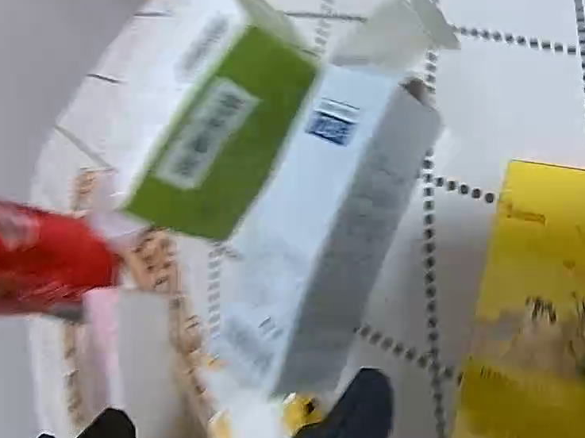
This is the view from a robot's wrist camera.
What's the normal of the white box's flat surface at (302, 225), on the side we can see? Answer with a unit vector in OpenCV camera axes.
(-0.64, -0.19, -0.75)
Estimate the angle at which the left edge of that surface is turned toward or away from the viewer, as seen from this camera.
39 degrees away.
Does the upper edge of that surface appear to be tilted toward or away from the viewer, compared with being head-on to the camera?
Away.
